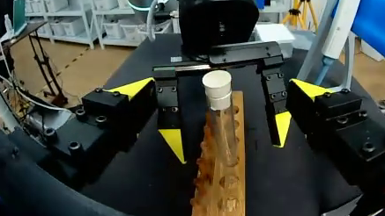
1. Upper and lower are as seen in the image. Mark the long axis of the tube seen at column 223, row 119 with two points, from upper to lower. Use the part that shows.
column 215, row 70 and column 231, row 166
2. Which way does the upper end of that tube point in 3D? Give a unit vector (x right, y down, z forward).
(-0.18, -0.68, -0.71)
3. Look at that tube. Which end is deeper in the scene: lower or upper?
Lower
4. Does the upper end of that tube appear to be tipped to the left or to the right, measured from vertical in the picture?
Left
